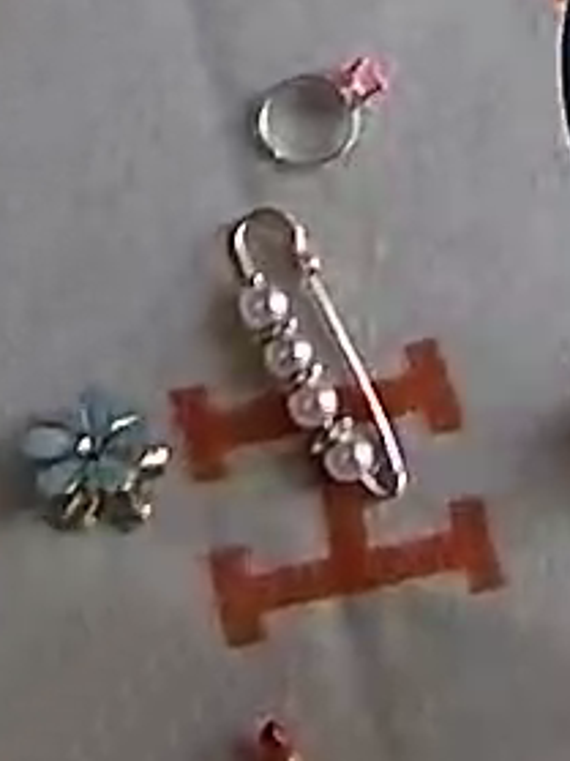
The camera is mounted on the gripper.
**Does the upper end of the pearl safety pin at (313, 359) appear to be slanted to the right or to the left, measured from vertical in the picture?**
To the left.

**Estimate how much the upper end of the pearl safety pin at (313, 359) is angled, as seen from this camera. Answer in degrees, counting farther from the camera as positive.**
9

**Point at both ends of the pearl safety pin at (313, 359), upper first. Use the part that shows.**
(243, 212) and (382, 504)

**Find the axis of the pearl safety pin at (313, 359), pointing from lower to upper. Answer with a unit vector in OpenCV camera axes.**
[-0.41, -0.90, 0.15]

